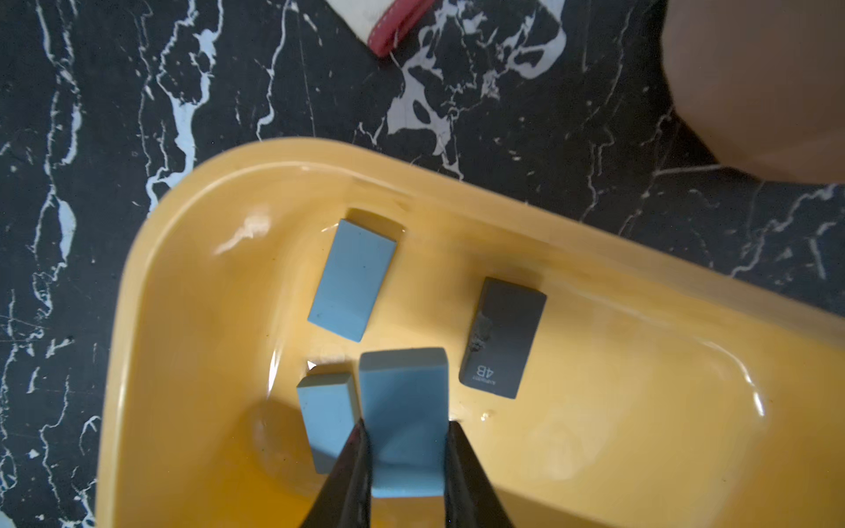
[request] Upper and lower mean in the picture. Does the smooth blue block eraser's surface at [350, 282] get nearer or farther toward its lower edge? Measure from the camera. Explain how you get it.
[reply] Normal (right, down, forward): [0.03, 0.19, -0.98]
Result: farther
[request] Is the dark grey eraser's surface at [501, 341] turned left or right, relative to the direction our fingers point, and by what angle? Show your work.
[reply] Normal (right, down, forward): [-0.06, 0.13, -0.99]
Fingers: [-0.02, -0.44, 0.90]
Result: left by 5 degrees
